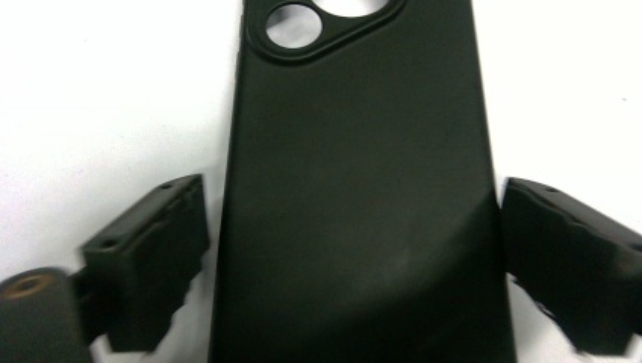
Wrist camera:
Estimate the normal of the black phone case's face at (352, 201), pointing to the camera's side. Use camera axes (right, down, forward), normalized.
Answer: (-0.02, -0.20, -0.98)
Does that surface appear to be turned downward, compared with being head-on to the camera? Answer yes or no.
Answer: no
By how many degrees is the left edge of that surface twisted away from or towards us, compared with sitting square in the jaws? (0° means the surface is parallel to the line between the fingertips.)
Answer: away from us by 1°
